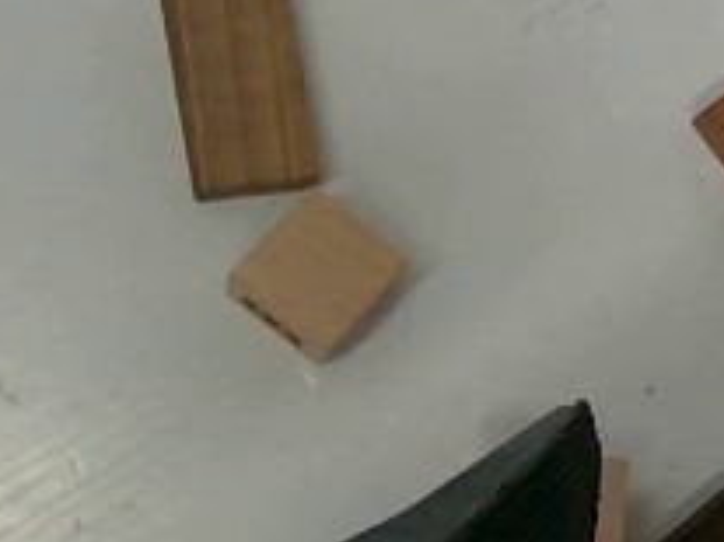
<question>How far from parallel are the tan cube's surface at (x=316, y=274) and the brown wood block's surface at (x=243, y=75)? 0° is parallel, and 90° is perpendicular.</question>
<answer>7°</answer>
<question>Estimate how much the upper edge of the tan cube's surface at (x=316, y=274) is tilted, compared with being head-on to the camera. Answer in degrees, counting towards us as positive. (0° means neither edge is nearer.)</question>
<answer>-6</answer>
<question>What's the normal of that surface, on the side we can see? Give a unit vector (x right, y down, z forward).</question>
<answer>[0.01, -0.11, -0.99]</answer>
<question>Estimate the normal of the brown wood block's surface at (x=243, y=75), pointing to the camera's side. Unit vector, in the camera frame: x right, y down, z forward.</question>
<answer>[0.12, -0.15, -0.98]</answer>
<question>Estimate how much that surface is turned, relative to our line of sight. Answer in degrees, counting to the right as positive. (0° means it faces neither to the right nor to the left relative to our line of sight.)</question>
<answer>3</answer>
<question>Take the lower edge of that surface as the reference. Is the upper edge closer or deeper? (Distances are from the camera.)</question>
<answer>deeper</answer>
